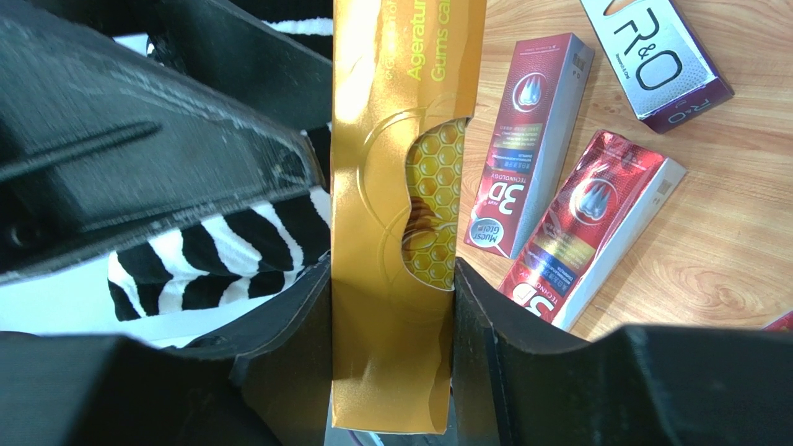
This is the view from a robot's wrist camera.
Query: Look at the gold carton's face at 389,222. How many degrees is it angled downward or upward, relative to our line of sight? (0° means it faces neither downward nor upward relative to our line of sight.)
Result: down by 13 degrees
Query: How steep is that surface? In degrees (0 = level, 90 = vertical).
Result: 54 degrees
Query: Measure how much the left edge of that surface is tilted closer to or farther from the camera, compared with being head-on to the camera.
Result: farther by 2 degrees
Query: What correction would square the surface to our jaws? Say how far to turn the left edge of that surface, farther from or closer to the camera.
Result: turn it closer to the camera by 1 degree
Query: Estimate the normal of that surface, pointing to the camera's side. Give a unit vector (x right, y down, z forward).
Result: x=-0.01, y=0.22, z=-0.97
